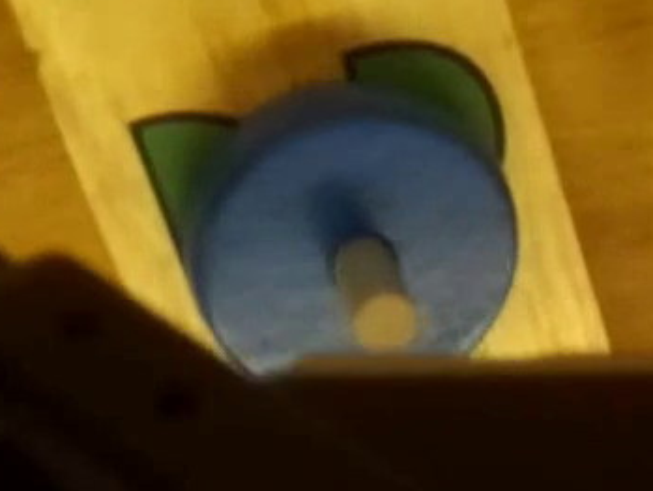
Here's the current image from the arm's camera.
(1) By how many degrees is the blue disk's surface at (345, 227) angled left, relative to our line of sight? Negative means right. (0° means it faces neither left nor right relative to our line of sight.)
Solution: -12
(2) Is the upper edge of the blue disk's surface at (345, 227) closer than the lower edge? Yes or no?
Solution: Yes.
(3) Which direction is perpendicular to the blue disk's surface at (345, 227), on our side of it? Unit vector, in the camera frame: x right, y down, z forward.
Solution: x=0.17, y=0.44, z=-0.88
